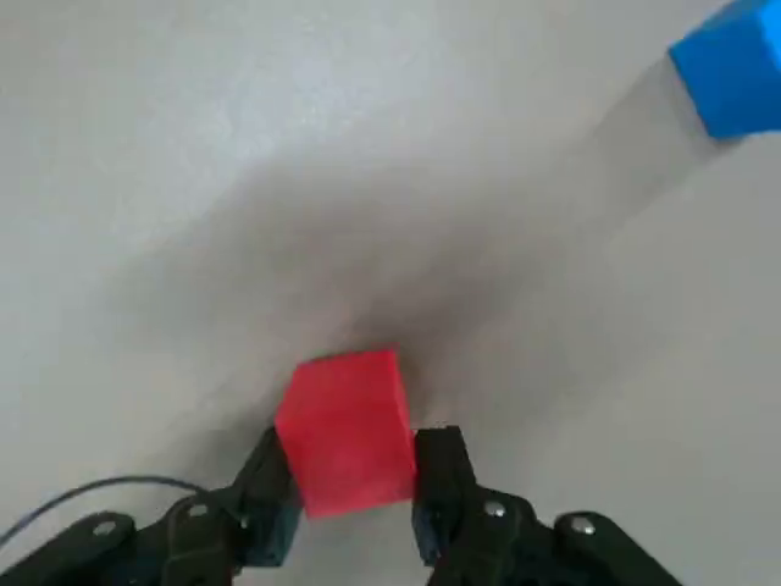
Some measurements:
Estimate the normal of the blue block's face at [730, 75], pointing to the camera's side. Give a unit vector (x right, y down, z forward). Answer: [-0.82, 0.58, 0.05]
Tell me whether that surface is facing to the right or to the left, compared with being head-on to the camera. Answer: Left.
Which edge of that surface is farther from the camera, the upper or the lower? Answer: Lower.
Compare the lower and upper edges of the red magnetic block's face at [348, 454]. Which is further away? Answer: Lower.
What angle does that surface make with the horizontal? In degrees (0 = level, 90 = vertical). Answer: 6°.
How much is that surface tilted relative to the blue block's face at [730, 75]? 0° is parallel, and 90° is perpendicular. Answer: 86°.
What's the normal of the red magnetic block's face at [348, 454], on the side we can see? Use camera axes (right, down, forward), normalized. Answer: [-0.01, 0.21, -0.98]
